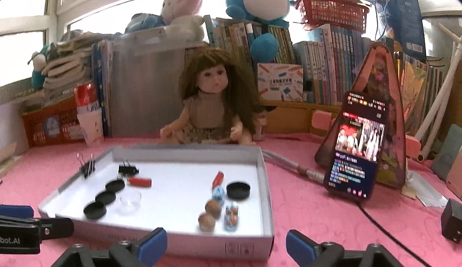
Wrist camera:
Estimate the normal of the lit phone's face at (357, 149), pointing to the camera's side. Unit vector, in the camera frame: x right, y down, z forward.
[-0.42, -0.25, -0.87]
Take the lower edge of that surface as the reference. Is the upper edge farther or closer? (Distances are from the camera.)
Farther
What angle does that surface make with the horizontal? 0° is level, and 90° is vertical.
60 degrees
